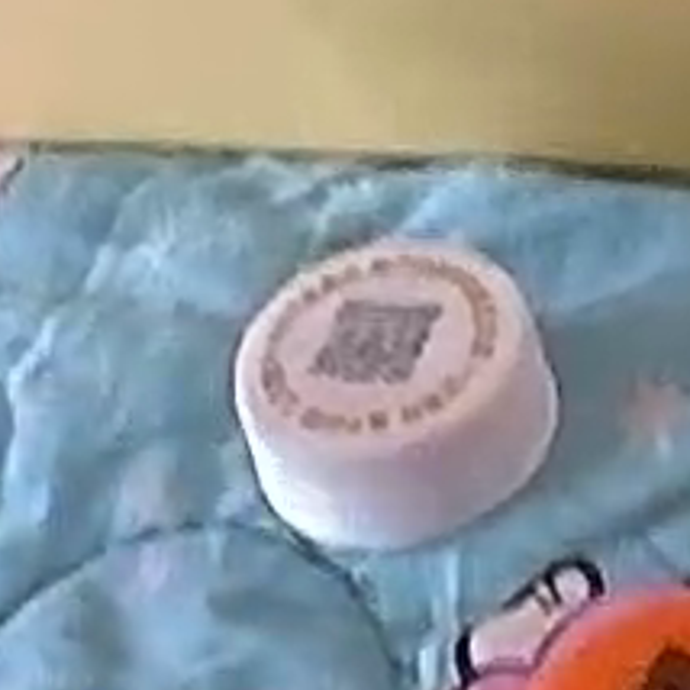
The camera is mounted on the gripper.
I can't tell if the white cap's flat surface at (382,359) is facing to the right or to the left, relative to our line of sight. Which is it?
left

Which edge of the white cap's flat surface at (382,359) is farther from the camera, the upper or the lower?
upper

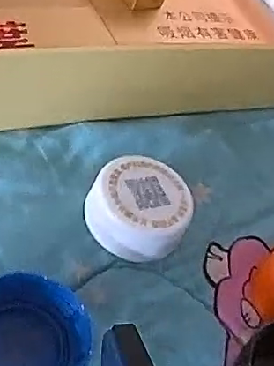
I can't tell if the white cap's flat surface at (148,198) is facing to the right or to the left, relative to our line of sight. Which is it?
right

